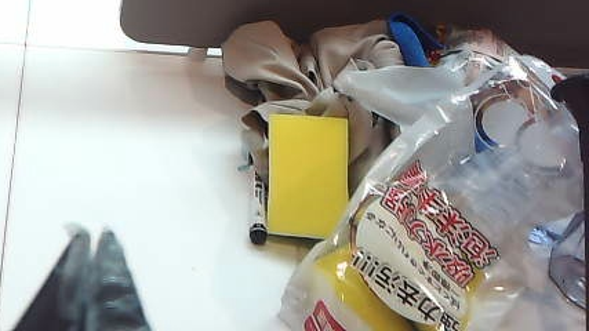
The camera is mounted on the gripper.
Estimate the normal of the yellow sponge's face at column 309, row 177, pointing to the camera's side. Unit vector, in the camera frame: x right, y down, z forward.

(-0.02, -0.06, -1.00)

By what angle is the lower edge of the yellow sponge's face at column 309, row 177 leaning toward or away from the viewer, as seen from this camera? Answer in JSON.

{"direction": "toward", "degrees": 3}

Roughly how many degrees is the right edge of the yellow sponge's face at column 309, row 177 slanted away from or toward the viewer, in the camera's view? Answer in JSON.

{"direction": "none", "degrees": 0}

